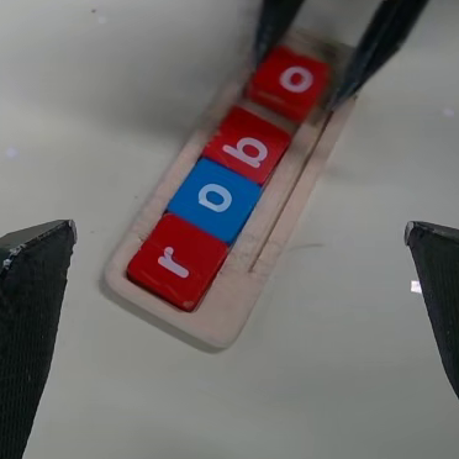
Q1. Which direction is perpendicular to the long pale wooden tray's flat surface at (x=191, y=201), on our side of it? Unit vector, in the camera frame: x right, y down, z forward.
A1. x=0.19, y=-0.34, z=-0.92

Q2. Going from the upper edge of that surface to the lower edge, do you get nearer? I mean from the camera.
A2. Yes.

